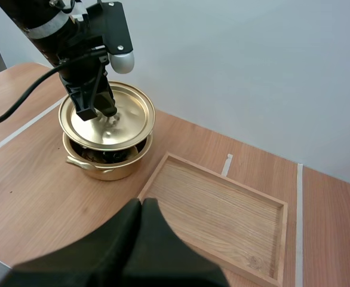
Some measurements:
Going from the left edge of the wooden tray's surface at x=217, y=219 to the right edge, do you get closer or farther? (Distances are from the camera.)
Farther

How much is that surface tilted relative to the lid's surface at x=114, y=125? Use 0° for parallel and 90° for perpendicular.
8°

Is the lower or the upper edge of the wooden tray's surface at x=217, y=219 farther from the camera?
The upper edge

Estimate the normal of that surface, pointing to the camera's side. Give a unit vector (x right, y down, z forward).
(0.15, -0.69, -0.71)

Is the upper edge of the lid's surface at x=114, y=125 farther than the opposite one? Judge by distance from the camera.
Yes

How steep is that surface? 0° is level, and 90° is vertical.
8°

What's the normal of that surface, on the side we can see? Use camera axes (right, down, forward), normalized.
(0.23, -0.59, -0.77)

